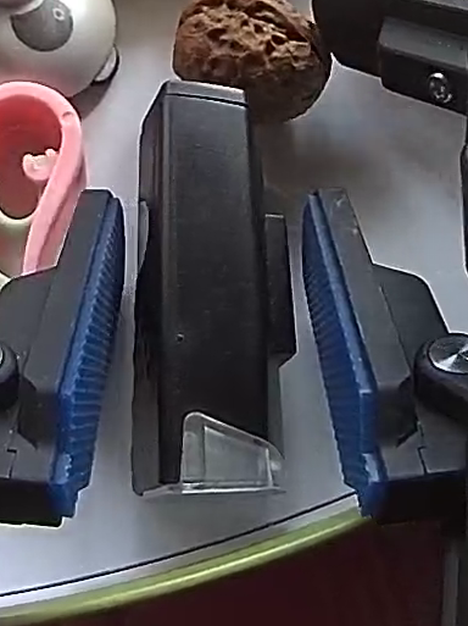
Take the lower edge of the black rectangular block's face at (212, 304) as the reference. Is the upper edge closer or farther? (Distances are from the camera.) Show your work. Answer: Normal (right, down, forward): [0.27, -0.30, -0.91]
Result: farther
